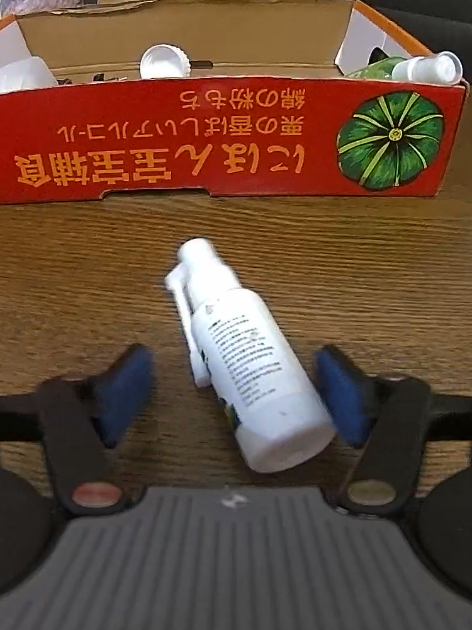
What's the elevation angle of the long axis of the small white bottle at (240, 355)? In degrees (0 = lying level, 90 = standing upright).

4 degrees.

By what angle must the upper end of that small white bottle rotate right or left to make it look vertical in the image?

Turn it right by 31 degrees.

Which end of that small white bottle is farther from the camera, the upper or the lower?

Upper.

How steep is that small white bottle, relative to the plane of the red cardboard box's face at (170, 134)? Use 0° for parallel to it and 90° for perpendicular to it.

67 degrees.

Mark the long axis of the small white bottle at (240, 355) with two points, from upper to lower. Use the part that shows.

(177, 247) and (304, 461)

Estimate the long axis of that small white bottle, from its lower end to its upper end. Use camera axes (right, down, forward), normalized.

x=-0.40, y=-0.63, z=0.67

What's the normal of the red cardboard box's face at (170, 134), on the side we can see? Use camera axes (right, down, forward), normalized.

x=0.04, y=0.79, z=-0.61

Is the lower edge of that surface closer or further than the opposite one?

Further.

